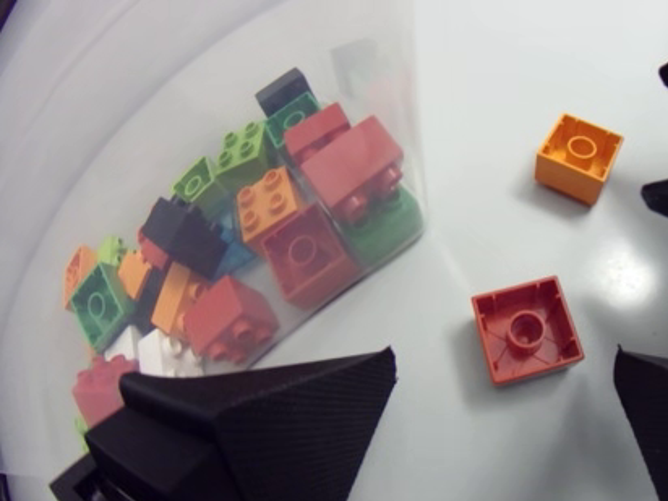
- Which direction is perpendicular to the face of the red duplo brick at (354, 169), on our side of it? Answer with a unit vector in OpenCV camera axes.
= x=0.50, y=0.69, z=-0.53
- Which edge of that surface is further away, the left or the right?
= The right edge.
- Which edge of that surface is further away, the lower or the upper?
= The lower edge.
